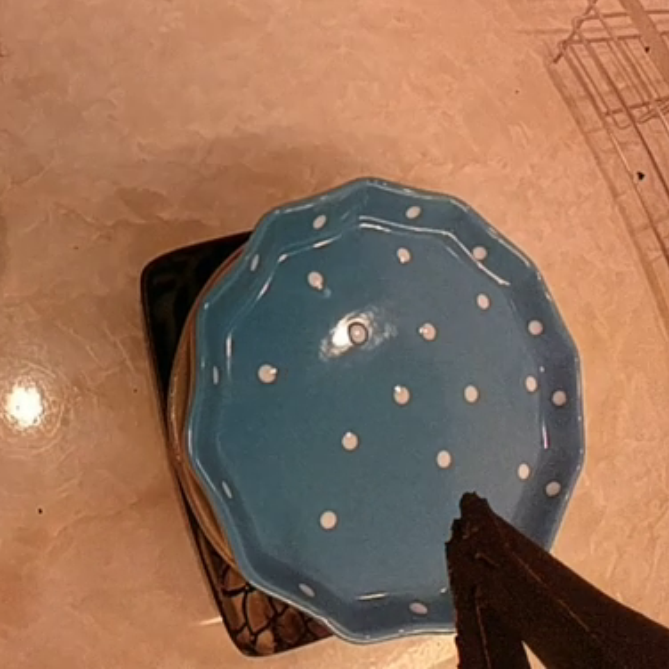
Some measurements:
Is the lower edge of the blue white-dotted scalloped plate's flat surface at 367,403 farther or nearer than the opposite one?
nearer
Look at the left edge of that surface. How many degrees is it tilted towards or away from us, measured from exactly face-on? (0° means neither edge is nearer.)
towards us by 29°
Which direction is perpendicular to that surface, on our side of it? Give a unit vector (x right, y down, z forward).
(0.43, -0.23, -0.87)
